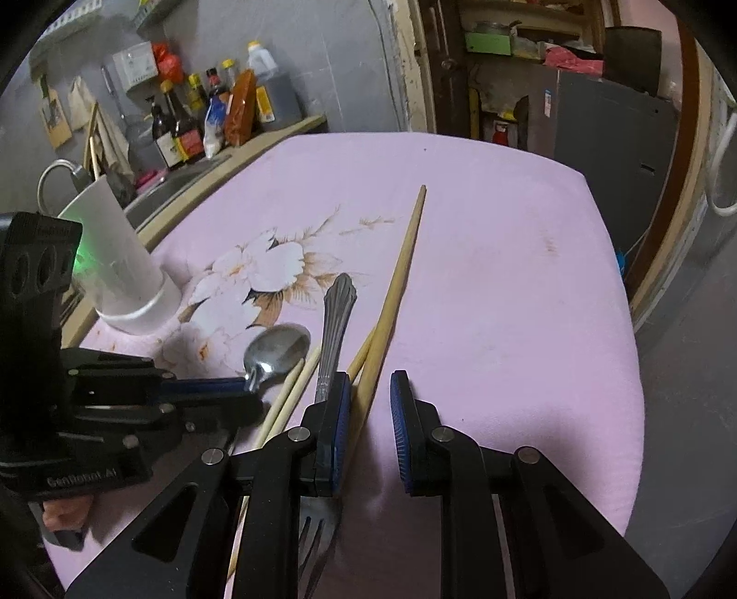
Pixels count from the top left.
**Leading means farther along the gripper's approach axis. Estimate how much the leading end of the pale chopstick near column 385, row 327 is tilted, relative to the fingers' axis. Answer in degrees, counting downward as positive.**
-39

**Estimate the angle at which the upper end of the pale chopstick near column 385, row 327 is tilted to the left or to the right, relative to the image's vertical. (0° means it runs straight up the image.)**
16° right

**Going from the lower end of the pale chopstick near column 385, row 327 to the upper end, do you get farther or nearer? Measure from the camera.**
farther

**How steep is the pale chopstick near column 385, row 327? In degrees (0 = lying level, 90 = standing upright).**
0°

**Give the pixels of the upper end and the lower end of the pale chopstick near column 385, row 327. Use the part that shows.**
column 424, row 185 and column 341, row 467

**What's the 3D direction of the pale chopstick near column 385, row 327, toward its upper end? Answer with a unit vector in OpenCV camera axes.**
[0.27, -0.75, 0.60]

